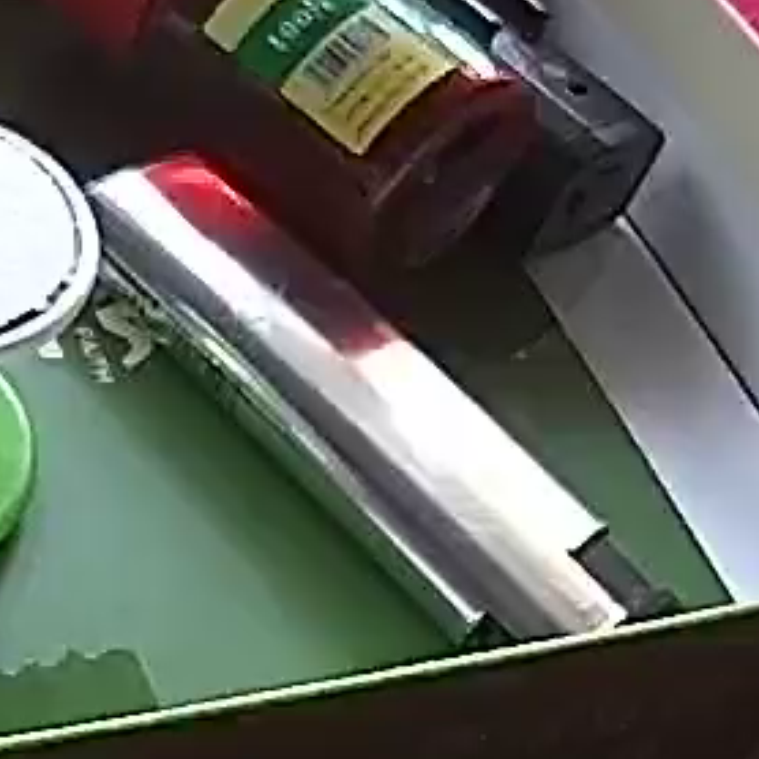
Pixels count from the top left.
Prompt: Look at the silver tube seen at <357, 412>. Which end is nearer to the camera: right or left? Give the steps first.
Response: Ends: right <607, 654>; left <100, 176>
Axis, left to right (right, down, forward): [0.70, 0.64, -0.32]
Result: The right end.

